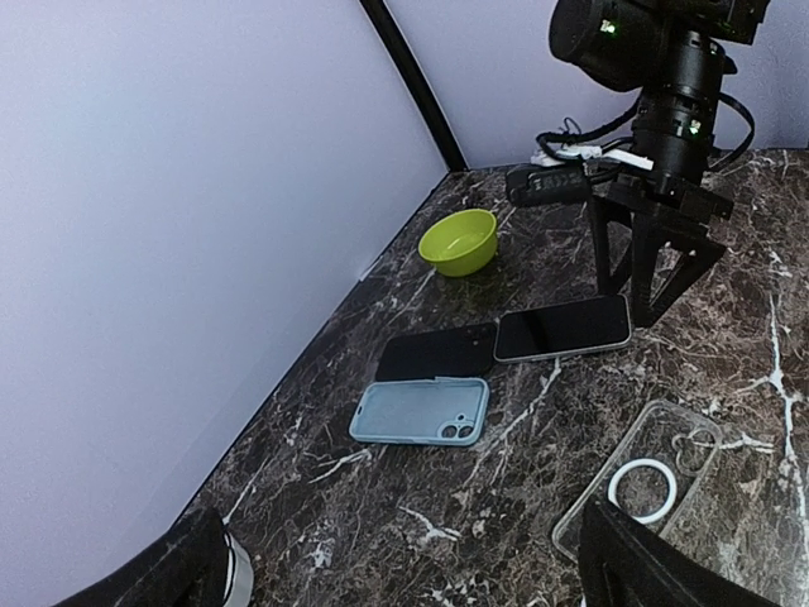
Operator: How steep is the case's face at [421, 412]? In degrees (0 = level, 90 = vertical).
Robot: 1°
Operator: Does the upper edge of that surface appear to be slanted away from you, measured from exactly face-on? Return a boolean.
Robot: true
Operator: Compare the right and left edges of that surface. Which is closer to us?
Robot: right
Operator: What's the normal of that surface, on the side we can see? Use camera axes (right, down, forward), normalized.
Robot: [-0.43, -0.70, -0.57]
